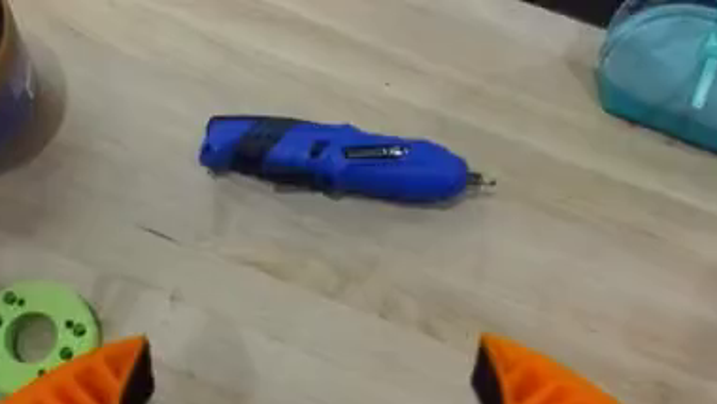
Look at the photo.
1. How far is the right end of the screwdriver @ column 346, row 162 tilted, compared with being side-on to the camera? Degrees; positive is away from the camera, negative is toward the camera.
1
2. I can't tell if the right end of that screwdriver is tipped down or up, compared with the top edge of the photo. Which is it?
down
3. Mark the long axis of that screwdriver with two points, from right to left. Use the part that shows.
column 492, row 186 and column 202, row 139
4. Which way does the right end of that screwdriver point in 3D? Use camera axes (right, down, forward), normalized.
x=0.98, y=0.17, z=0.04
